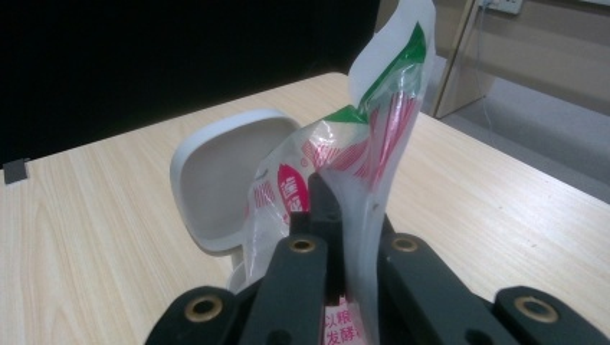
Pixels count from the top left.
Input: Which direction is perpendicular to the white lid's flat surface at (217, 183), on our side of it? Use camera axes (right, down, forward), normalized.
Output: (0.67, 0.47, -0.58)
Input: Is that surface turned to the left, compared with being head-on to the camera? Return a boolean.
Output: False
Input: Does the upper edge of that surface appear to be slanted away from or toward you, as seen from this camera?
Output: Toward
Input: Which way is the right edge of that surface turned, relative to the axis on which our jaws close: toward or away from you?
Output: Away
